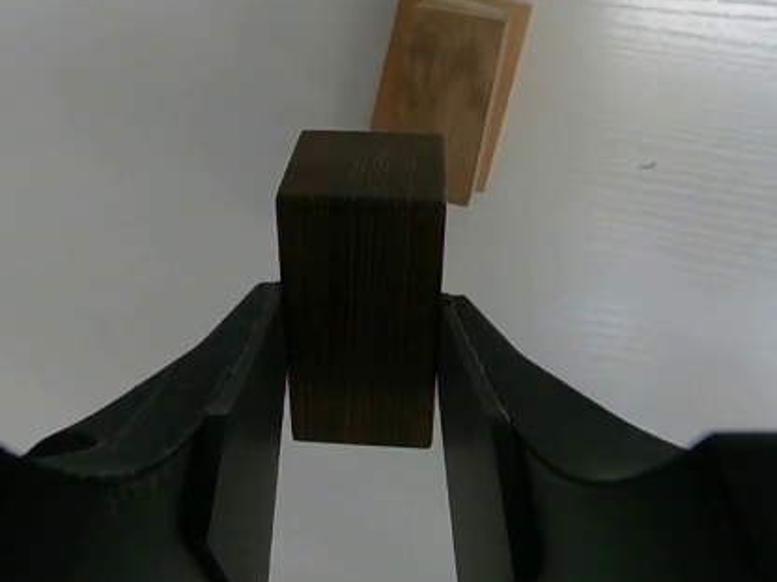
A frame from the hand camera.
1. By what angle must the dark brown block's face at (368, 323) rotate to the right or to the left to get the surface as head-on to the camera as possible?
Turn it 8° to the right.
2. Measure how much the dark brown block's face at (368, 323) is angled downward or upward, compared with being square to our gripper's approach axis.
22° upward.
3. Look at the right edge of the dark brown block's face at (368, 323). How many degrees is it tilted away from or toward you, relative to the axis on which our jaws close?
7° toward me.
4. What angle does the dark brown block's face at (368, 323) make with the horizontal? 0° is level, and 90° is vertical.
13°.
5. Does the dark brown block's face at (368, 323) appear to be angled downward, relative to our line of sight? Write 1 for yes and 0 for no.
1
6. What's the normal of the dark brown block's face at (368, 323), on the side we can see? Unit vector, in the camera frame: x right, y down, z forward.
(-0.09, 0.56, -0.82)
